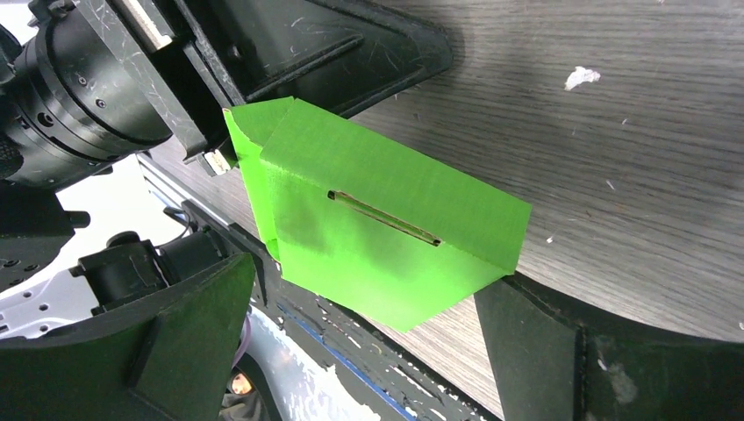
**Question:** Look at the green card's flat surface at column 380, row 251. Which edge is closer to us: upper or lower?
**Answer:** upper

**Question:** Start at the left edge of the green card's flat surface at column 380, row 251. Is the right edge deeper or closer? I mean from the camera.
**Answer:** closer

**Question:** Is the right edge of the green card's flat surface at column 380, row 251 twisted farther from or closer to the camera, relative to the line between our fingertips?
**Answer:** closer

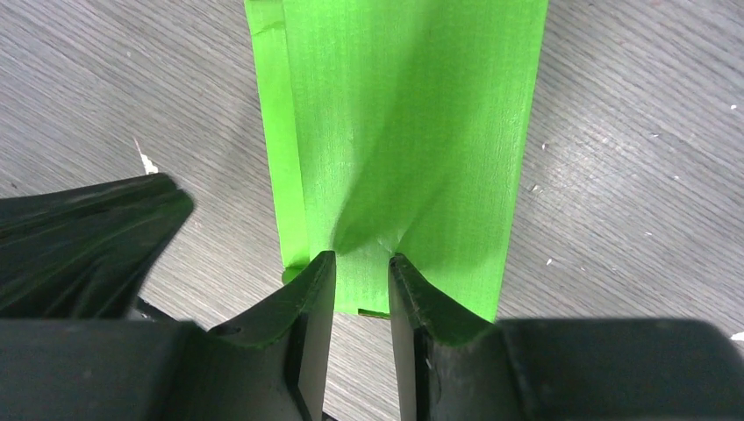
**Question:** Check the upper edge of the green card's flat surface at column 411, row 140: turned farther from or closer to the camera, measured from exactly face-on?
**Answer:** closer

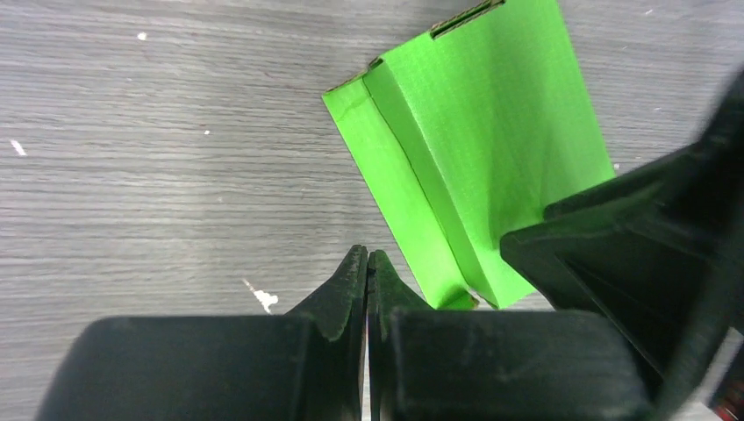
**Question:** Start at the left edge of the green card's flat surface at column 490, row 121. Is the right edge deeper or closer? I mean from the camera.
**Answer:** deeper

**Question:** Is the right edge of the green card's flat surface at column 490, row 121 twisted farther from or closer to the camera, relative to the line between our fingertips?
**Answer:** farther

